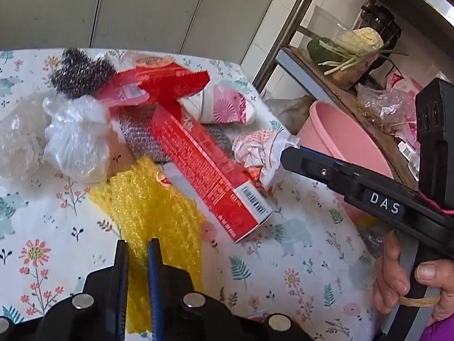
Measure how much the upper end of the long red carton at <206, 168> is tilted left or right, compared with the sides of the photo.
39° left

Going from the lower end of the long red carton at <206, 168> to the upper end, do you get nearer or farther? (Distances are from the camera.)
farther

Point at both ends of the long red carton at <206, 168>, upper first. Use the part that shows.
<155, 108> and <254, 229>

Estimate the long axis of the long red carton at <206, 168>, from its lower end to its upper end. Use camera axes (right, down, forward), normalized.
(-0.64, -0.76, 0.16)

